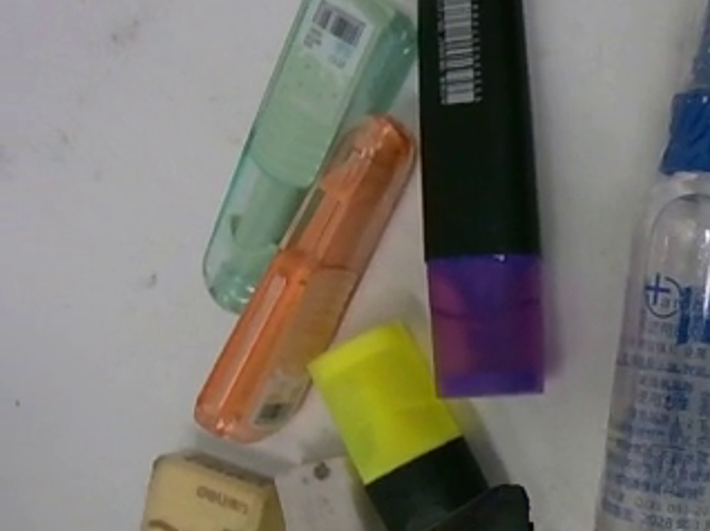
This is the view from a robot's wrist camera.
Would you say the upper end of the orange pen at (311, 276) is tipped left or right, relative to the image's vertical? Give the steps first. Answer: Ends: upper (395, 120); lower (226, 437)
Result: Right.
